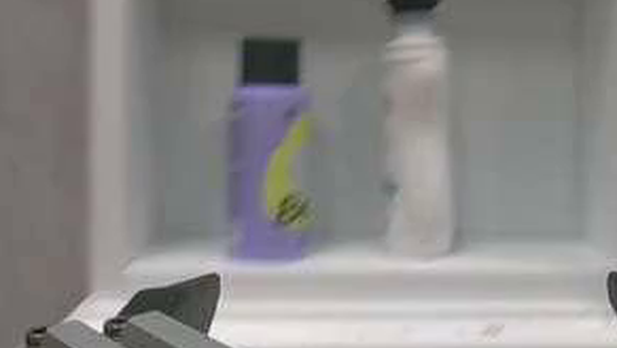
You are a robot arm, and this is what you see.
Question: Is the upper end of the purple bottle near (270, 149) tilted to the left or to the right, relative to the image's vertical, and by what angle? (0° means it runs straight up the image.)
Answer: To the right by 1°

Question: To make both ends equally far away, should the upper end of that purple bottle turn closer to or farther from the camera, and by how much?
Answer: Turn it closer to the camera by 3°

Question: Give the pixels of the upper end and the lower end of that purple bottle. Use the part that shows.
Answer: (272, 40) and (267, 259)

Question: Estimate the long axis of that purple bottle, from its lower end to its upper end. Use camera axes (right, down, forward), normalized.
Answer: x=0.02, y=-1.00, z=0.01

